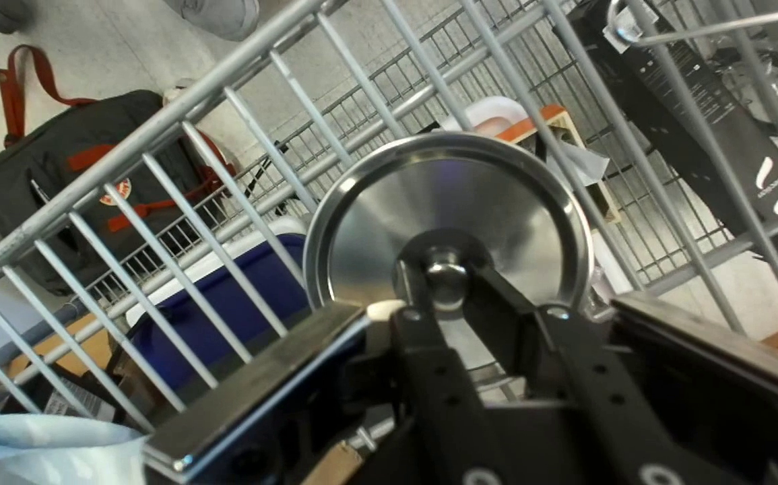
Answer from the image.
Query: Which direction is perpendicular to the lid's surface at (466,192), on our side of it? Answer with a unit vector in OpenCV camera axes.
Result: [-0.04, 0.19, -0.98]
